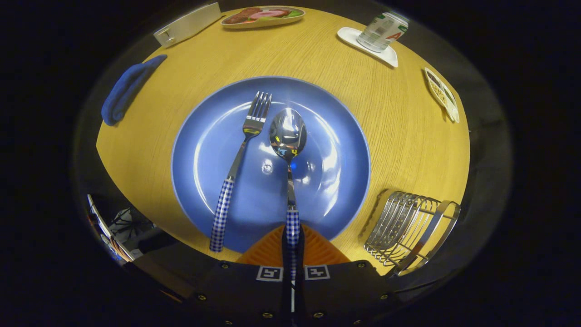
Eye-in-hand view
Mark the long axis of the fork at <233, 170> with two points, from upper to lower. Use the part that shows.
<269, 93> and <214, 251>

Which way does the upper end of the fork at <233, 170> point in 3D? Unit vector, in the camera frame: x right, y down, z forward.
x=0.23, y=-0.93, z=0.28

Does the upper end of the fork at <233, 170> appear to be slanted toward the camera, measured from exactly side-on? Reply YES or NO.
NO

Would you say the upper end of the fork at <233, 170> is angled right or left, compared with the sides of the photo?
Right

